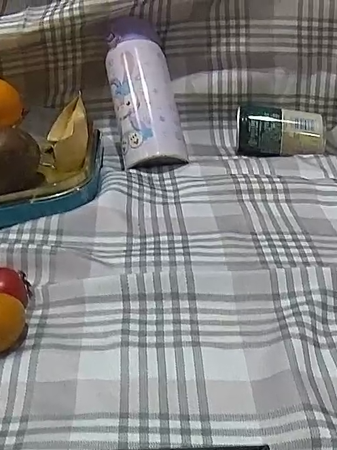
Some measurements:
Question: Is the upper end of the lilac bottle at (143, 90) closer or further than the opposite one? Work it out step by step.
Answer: Ends: upper (126, 16); lower (159, 165)
Axis, lower to upper (right, down, forward): (-0.16, -0.94, 0.29)
Result: further

